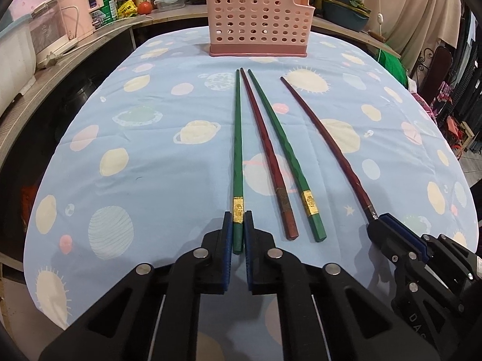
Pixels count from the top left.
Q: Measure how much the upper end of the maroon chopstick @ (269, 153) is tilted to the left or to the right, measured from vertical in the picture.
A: to the left by 17°
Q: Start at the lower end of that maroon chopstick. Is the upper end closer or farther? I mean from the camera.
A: farther
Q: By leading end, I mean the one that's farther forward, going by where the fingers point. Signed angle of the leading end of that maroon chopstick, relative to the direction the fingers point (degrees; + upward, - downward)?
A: 40
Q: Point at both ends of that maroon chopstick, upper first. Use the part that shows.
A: (240, 68) and (293, 239)
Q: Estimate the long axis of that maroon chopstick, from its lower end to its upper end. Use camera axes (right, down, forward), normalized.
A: x=-0.15, y=-0.85, z=0.50
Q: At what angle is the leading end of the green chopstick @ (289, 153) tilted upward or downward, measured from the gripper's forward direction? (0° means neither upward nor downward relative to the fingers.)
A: upward by 40°
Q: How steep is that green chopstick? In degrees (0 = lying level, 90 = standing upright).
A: 1°
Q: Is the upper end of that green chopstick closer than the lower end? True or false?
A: false
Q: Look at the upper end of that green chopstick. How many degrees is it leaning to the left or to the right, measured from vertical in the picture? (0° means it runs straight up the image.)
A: to the left by 23°
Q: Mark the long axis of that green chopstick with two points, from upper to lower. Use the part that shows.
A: (248, 69) and (322, 240)
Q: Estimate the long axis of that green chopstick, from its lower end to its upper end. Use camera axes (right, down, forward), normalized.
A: x=-0.19, y=-0.84, z=0.50
